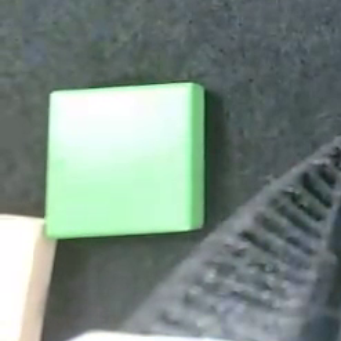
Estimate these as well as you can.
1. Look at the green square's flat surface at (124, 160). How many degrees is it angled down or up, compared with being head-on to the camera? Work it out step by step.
Normal (right, down, forward): x=-0.40, y=-0.01, z=-0.92
Result: Up by 2°.
